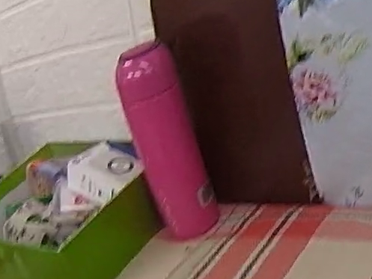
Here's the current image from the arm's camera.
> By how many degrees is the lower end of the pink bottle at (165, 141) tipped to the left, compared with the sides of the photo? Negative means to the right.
-19
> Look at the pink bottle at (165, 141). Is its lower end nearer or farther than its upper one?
farther
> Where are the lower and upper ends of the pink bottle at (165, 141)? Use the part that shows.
(202, 233) and (135, 46)
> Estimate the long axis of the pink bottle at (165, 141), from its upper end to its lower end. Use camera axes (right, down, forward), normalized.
(0.35, 0.87, 0.35)
